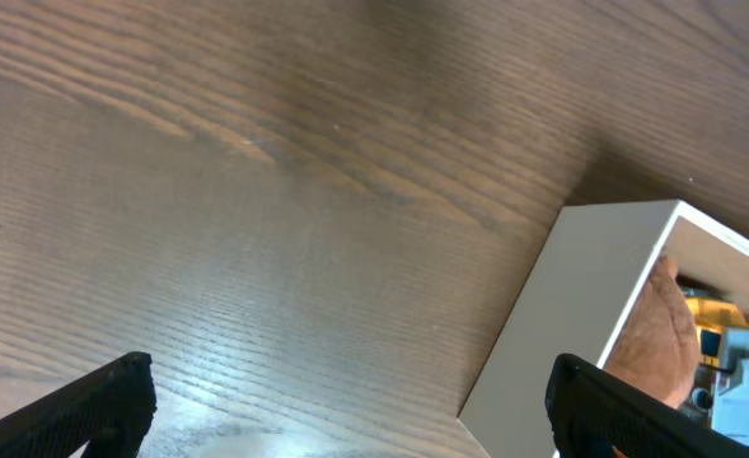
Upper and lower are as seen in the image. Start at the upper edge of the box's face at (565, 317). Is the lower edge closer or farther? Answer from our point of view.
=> closer
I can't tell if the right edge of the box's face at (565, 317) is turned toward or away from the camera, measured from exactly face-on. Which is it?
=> toward the camera
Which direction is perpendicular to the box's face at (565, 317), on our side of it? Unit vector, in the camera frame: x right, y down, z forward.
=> [-0.86, -0.48, -0.18]
